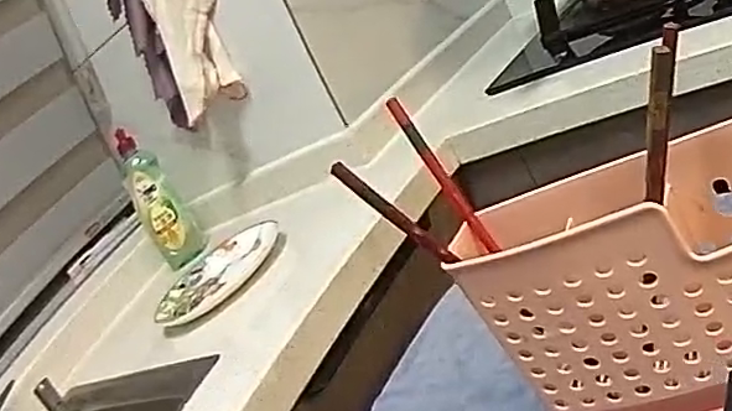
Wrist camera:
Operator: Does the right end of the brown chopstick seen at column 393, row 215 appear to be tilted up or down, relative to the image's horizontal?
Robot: Down
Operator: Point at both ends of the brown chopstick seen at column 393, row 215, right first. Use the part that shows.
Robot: column 455, row 264 and column 332, row 164
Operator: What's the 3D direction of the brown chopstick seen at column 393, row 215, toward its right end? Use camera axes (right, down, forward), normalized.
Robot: x=0.79, y=0.61, z=-0.02
